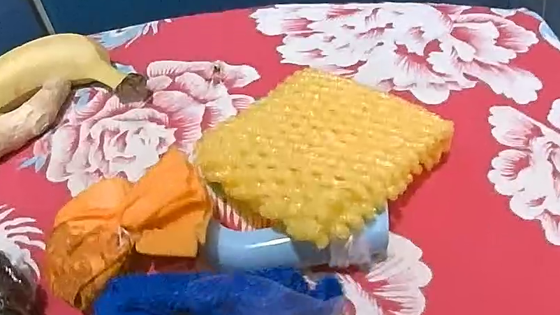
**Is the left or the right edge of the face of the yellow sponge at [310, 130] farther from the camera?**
Left

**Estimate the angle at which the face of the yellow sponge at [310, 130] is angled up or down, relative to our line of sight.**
Up by 56 degrees

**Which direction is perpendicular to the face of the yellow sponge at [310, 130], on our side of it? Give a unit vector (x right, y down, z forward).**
(-0.13, -0.79, -0.60)

